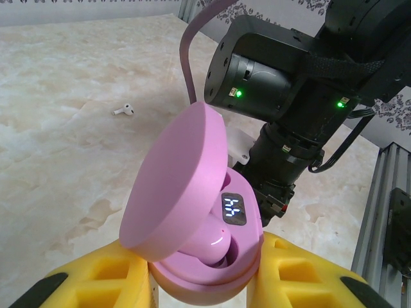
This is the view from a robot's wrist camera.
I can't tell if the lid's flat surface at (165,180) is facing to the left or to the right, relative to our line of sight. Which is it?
left
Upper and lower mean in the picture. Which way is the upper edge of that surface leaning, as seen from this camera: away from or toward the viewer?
away
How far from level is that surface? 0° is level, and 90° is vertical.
67 degrees
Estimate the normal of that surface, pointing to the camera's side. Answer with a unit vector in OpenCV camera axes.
(-0.74, -0.54, -0.40)
